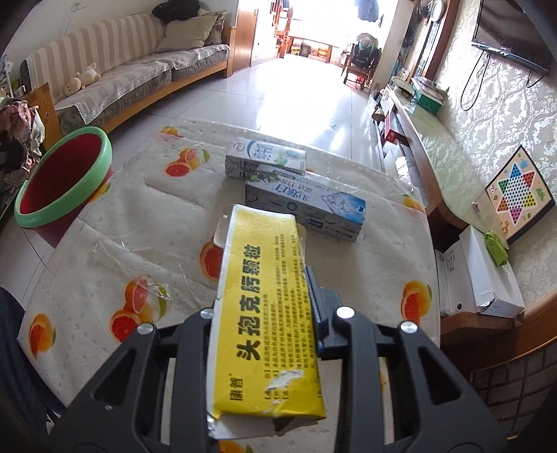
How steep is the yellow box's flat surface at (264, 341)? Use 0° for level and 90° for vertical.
18°

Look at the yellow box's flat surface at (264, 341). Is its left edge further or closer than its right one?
closer

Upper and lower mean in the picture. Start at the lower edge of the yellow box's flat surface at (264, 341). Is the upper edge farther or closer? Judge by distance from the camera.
farther

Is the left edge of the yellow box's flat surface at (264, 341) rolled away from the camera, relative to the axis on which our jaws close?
nope

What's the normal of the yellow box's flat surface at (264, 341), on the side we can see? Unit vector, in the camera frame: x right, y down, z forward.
[0.22, -0.78, -0.59]

